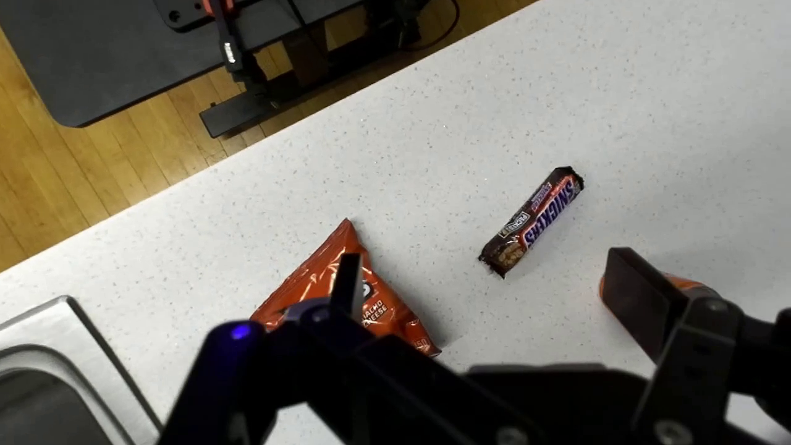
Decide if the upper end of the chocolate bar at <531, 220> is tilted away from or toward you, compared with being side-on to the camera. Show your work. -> Ends: upper <575, 171>; lower <489, 268>
Axis, lower to upper (right, down, forward): (0.68, -0.73, 0.07)
Result: away
